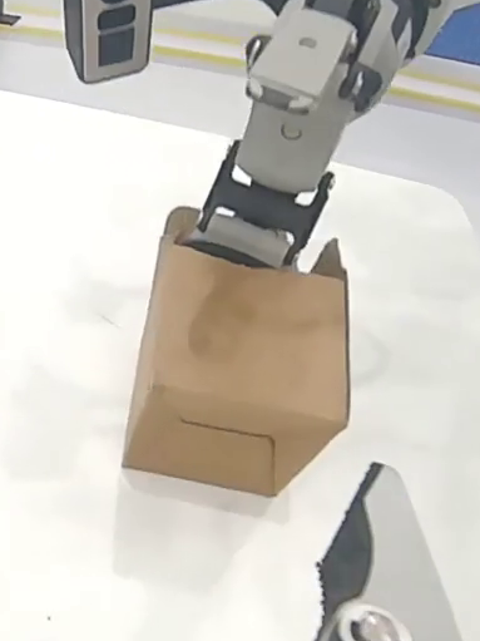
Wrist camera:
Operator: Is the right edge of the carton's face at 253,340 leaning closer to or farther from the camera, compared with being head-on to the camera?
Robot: Farther from the camera.
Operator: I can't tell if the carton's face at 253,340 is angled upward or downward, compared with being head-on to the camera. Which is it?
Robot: Upward.
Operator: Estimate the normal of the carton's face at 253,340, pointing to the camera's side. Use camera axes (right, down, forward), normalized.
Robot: [0.31, -0.58, -0.75]
